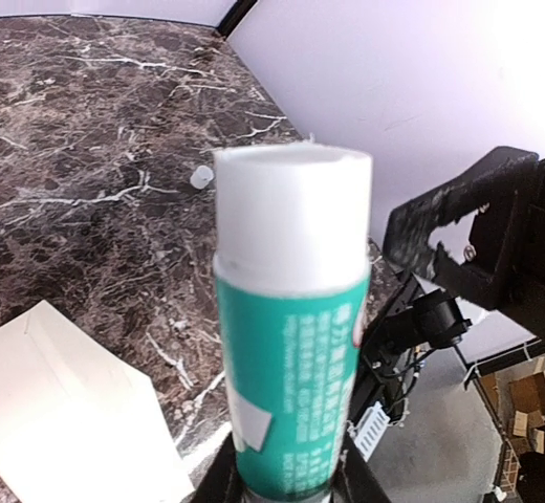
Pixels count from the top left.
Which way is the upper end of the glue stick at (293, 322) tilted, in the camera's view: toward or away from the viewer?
Toward.
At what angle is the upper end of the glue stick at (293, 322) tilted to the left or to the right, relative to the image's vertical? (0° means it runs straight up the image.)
2 deg right.
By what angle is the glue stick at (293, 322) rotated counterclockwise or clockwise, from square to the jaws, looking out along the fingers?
2 deg CW.
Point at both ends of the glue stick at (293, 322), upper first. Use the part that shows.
(299, 142) and (284, 502)
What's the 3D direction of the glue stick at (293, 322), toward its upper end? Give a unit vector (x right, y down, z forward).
(0.01, -0.94, -0.34)
